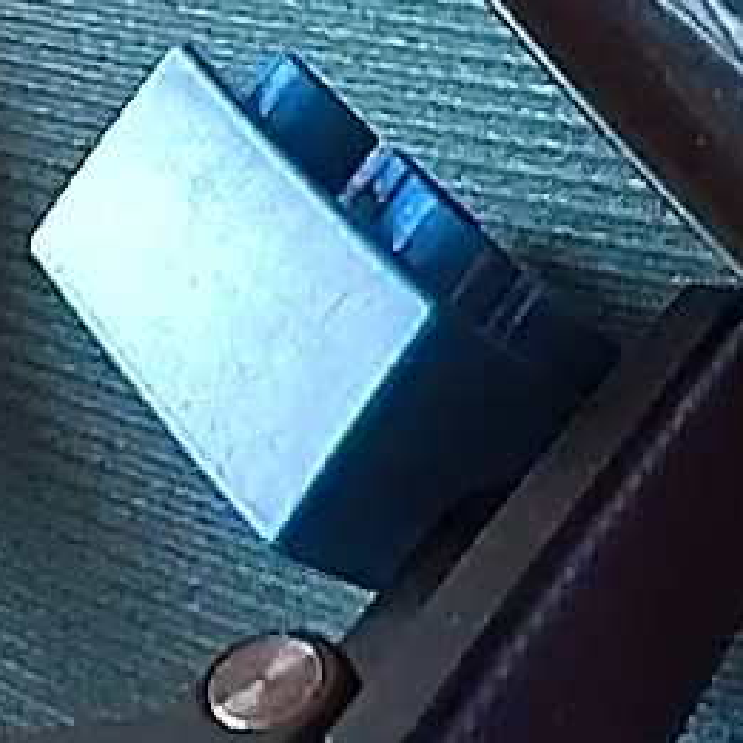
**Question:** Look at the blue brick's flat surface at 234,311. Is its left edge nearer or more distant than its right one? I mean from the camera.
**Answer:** More distant.

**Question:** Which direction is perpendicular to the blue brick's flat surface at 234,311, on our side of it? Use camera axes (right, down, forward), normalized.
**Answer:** [-0.56, -0.25, -0.79]

